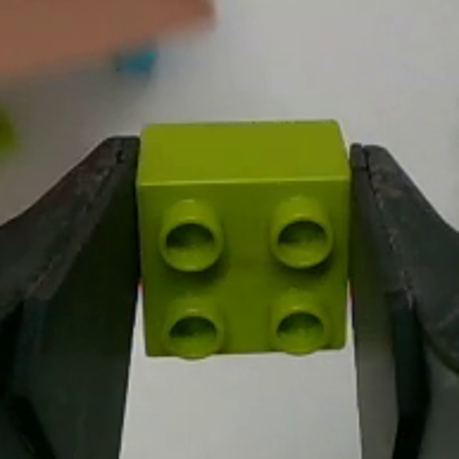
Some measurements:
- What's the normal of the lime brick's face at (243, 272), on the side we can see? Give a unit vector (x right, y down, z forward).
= x=0.00, y=0.57, z=-0.82
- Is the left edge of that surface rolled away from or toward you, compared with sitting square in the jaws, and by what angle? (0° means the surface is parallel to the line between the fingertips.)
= toward by 3 deg
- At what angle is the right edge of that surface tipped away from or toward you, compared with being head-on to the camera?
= away by 1 deg
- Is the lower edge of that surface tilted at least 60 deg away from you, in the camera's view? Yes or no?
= no
